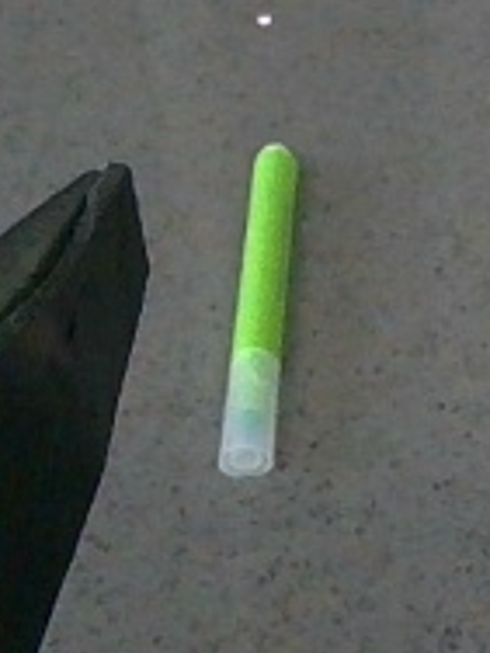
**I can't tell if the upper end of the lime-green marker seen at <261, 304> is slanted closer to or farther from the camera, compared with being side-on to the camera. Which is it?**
farther

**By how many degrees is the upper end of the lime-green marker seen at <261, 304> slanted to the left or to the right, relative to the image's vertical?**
5° right

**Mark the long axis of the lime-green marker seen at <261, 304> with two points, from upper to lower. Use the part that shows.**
<276, 144> and <245, 474>

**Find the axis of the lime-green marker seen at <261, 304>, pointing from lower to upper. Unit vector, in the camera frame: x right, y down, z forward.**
x=0.06, y=-0.75, z=0.66

